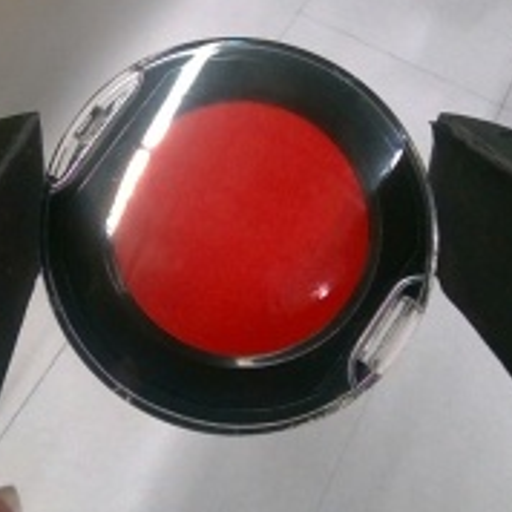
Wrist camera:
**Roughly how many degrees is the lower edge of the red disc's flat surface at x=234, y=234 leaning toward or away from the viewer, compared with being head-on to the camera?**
toward by 6°

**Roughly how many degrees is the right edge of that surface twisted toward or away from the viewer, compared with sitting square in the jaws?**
away by 1°

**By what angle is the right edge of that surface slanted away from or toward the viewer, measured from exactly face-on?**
away by 5°

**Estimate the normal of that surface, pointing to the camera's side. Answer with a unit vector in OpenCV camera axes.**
(0.12, -0.07, -0.99)

